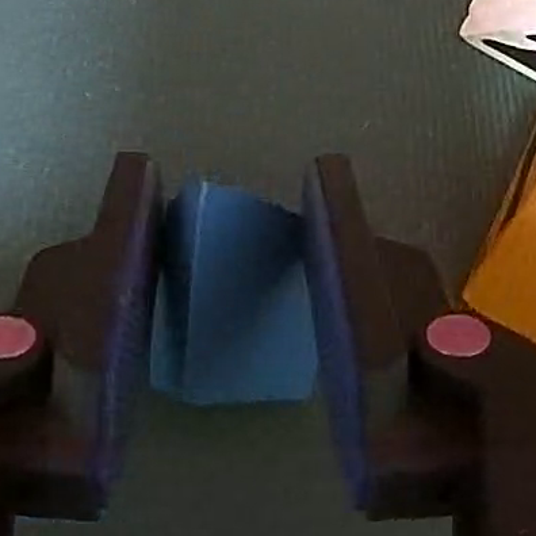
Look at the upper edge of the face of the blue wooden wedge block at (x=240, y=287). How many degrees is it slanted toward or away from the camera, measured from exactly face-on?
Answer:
toward by 25°
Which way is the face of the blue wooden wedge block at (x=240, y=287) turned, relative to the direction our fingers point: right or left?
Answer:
right
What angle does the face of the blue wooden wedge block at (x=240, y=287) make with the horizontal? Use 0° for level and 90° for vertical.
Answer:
44°
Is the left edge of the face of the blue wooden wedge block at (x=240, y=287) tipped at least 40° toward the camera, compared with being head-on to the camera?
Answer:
nope
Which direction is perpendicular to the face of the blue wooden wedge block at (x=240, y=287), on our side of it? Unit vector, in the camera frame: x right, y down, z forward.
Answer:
(0.45, 0.36, -0.82)
